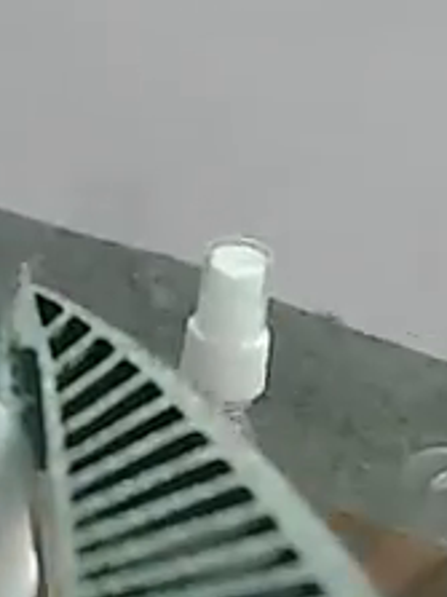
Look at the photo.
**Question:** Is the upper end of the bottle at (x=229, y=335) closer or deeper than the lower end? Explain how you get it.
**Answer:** Ends: upper (x=237, y=238); lower (x=221, y=435)
Axis, lower to upper (right, down, forward): [0.09, -0.93, -0.36]
Result: Closer

